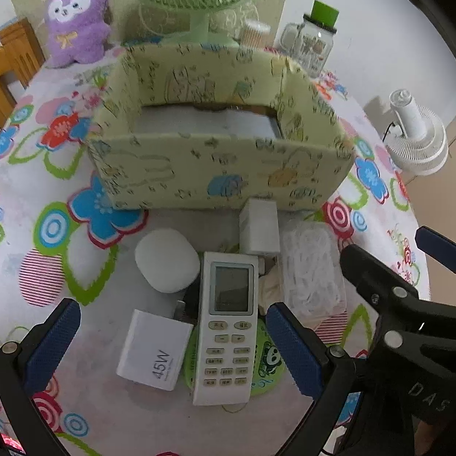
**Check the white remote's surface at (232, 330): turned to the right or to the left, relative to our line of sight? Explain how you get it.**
Normal (right, down, forward): [0.27, -0.37, -0.89]
Result: right

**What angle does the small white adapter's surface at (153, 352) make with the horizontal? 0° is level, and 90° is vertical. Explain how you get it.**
Normal (right, down, forward): [0.23, -0.38, -0.90]
Up: [0.22, -0.36, -0.91]
Result: 1°

